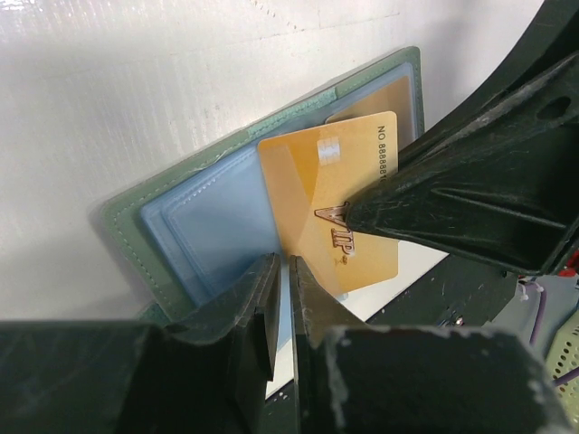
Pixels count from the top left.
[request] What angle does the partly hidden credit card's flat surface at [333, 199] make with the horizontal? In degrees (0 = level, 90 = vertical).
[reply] 29°
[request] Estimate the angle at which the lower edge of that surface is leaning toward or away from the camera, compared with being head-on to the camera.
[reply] away by 25°
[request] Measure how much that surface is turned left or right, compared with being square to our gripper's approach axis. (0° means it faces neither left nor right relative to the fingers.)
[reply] right by 11°
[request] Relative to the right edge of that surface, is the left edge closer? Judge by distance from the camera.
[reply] yep
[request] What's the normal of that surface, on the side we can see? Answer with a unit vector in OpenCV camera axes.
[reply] [0.14, 0.45, -0.88]
